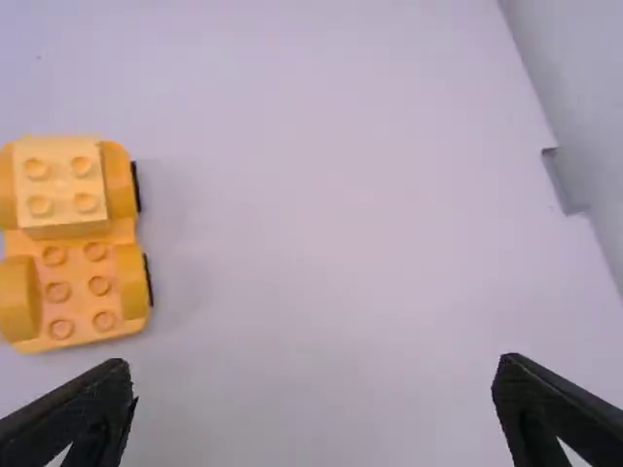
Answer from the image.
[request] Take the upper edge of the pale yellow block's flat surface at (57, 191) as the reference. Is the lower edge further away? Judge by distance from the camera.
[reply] no
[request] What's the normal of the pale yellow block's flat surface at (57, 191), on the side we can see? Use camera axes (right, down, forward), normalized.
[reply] x=0.41, y=-0.24, z=-0.88
